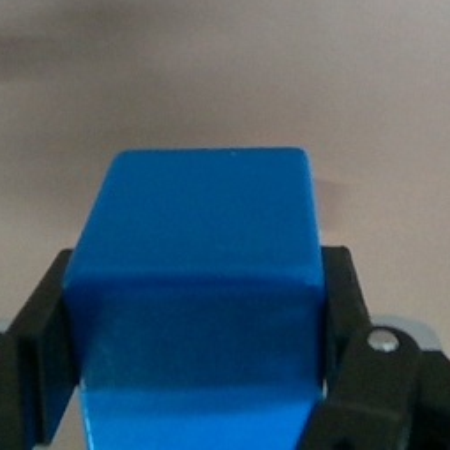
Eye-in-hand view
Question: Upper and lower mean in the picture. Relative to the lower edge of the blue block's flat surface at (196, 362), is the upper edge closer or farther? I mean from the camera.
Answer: Closer.

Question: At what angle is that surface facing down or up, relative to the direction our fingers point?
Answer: Down by 11°.

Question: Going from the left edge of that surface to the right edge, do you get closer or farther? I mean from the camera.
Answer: Closer.

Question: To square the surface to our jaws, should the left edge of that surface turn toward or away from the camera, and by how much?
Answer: Turn it toward the camera by 3°.

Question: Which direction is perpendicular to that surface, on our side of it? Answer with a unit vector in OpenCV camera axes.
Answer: x=-0.07, y=0.56, z=-0.83

